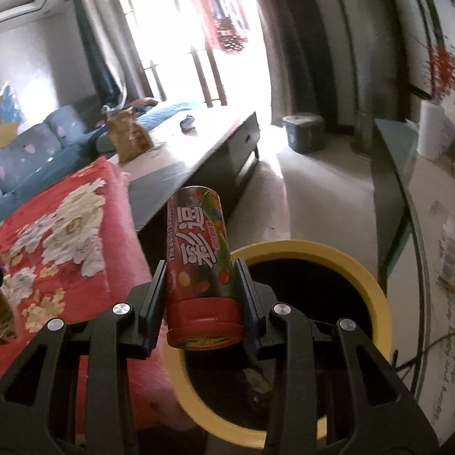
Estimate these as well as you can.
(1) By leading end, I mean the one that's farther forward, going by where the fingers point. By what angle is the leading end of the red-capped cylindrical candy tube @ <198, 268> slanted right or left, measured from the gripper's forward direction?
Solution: 4 degrees left.
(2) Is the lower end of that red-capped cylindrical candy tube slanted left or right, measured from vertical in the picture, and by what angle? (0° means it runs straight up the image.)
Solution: 4 degrees right.
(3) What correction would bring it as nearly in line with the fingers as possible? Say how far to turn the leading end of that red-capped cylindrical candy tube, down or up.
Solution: Turn it 33 degrees down.
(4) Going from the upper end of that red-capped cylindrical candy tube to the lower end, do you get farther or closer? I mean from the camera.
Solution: Closer.
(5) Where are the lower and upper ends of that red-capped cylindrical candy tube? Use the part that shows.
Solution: <203, 349> and <193, 186>
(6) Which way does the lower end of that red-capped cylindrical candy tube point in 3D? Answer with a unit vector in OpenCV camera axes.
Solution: [0.14, 0.77, -0.62]
